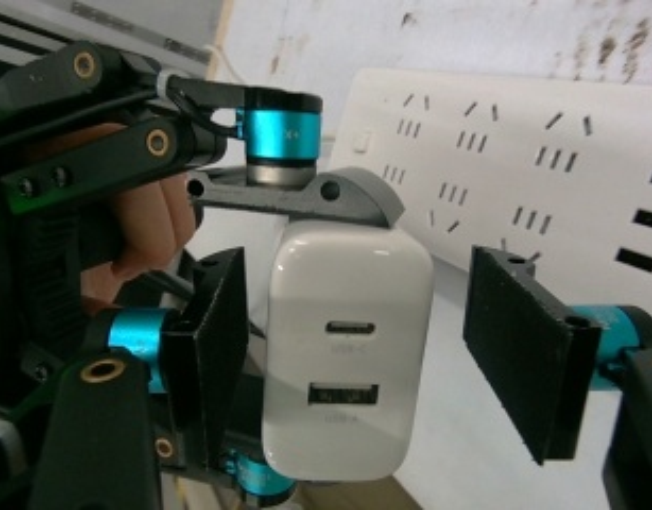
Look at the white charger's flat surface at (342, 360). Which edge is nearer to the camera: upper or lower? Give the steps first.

Normal (right, down, forward): [-0.02, 0.24, -0.97]
Result: Upper.

